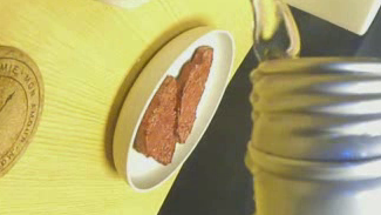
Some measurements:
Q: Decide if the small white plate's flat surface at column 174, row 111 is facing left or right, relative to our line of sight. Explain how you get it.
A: Normal (right, down, forward): x=0.85, y=0.38, z=-0.37
Result: Right
